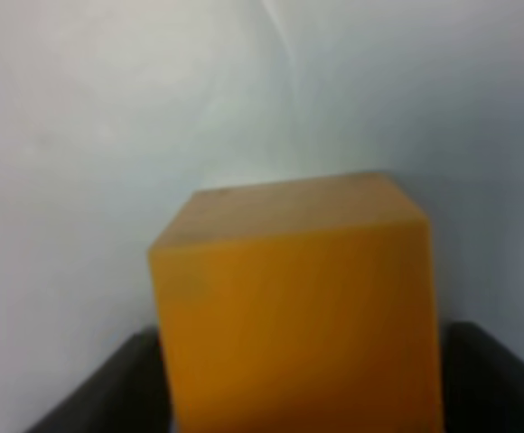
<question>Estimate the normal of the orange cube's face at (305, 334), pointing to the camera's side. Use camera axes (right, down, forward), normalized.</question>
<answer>[-0.01, 0.26, -0.97]</answer>
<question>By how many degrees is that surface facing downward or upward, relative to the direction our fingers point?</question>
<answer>Upward by 7°</answer>
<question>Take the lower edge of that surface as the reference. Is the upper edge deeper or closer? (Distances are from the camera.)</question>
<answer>Closer</answer>
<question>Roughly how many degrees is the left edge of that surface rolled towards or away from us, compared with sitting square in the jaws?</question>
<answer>Towards us by 1°</answer>
